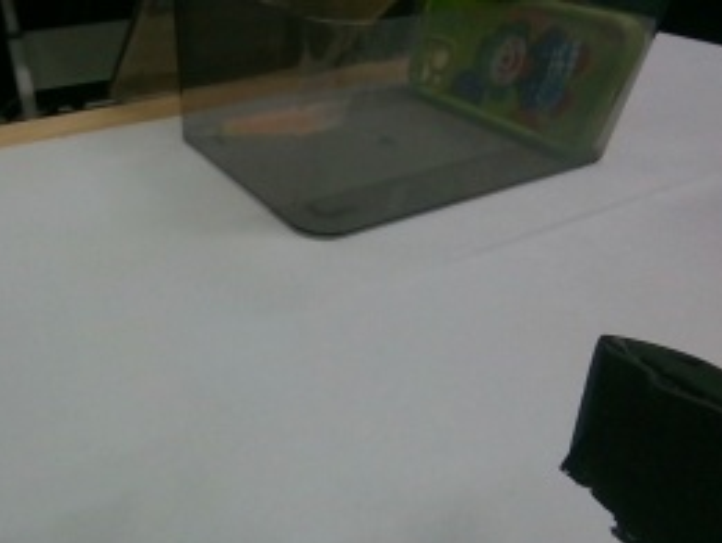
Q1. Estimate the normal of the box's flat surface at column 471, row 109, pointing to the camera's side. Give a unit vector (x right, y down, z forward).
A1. (0.61, 0.51, -0.61)

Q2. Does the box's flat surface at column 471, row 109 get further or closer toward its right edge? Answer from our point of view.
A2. Further

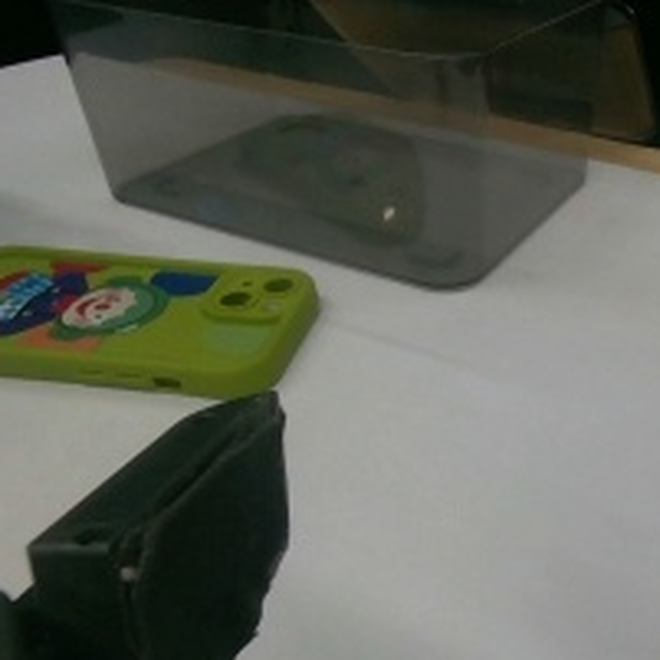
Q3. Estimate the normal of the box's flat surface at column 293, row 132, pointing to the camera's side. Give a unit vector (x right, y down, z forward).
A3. (-0.59, 0.51, -0.62)

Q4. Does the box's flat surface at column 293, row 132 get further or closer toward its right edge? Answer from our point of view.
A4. Closer

